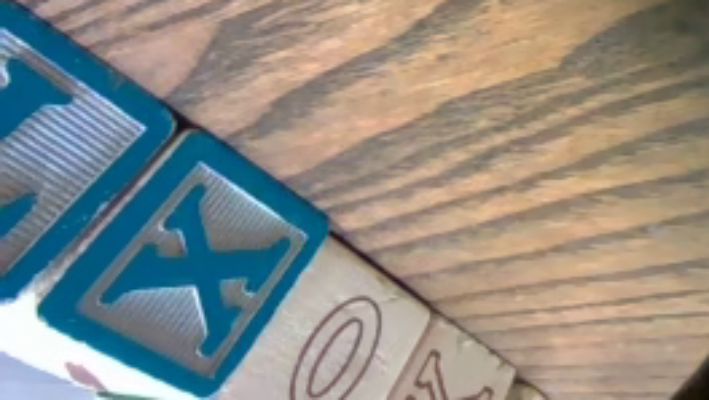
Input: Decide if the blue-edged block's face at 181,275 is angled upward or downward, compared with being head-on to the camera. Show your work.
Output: Normal (right, down, forward): x=0.55, y=0.10, z=-0.83
Result: down
